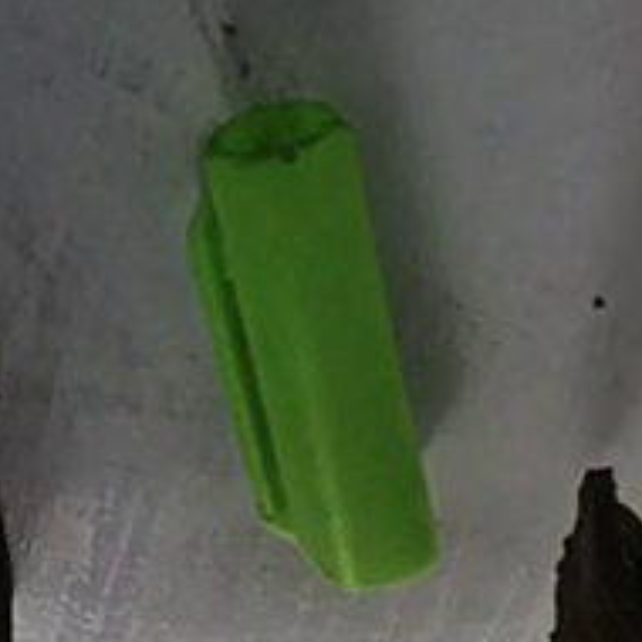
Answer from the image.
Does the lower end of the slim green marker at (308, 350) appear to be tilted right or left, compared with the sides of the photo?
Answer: Right
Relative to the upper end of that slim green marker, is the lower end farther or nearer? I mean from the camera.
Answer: Farther
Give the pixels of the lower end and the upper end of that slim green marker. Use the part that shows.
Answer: (376, 589) and (242, 110)
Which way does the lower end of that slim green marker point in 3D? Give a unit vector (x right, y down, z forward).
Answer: x=0.23, y=0.87, z=0.44
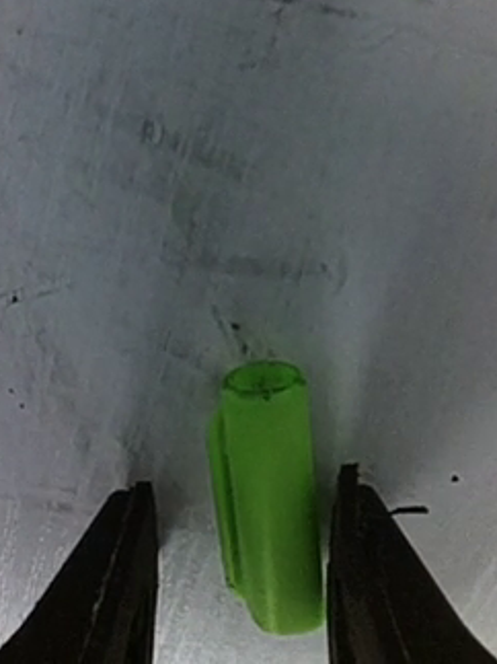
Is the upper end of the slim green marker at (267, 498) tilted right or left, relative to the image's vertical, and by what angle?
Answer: 5 degrees left
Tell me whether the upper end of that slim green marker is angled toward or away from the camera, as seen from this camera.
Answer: Toward the camera
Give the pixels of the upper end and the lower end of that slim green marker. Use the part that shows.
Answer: (256, 362) and (278, 634)
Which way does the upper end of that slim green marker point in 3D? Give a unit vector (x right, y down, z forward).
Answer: x=-0.08, y=-0.93, z=-0.36
